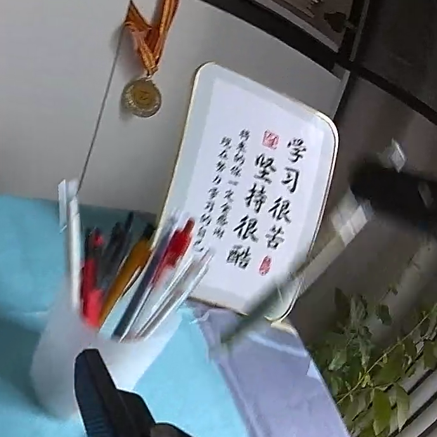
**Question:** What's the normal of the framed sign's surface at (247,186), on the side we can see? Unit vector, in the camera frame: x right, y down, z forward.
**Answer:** [0.38, 0.11, -0.92]

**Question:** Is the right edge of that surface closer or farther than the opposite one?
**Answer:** farther

